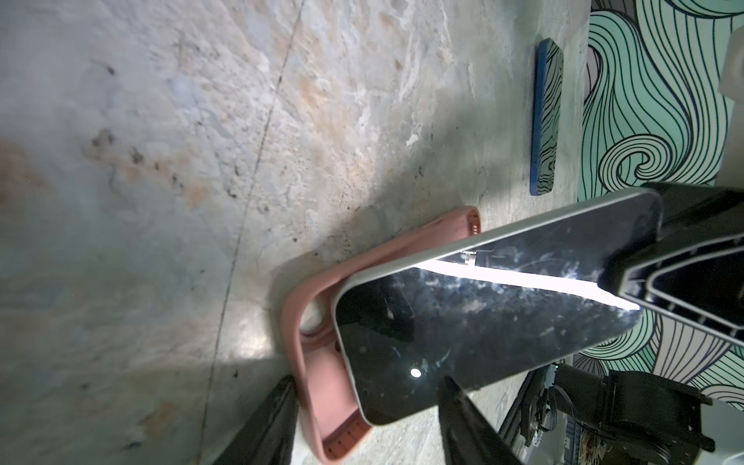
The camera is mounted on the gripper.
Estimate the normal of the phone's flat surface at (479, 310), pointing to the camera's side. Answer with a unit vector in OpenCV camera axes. (0.25, 0.25, -0.94)
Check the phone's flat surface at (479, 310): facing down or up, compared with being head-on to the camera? Down.
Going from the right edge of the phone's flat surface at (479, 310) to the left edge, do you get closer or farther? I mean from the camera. Closer.
